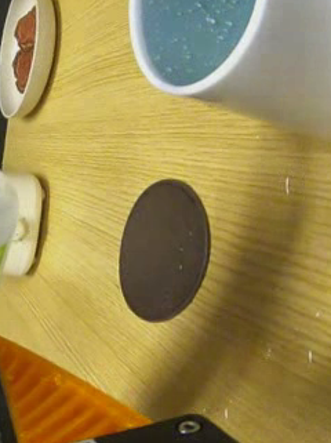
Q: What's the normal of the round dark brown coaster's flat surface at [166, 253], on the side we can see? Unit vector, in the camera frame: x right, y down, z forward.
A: (-0.80, -0.11, -0.59)
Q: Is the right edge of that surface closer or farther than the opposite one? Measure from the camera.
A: Closer.
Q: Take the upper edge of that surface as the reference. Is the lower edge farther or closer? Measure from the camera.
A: Closer.
